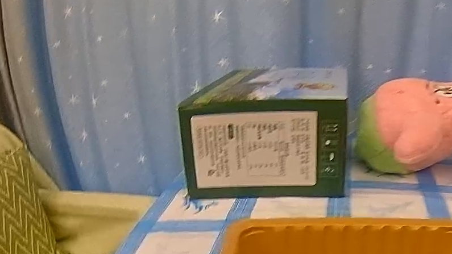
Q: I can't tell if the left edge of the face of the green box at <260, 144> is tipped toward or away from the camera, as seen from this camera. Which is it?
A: away from the camera
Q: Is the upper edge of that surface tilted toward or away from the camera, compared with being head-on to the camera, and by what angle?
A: toward the camera by 17 degrees
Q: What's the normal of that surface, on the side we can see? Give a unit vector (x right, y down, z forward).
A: x=-0.25, y=0.25, z=-0.94
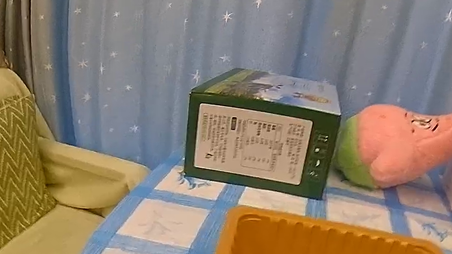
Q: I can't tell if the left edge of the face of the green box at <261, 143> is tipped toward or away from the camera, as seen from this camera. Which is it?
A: away from the camera
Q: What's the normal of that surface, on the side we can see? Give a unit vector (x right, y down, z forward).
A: x=-0.23, y=0.24, z=-0.94
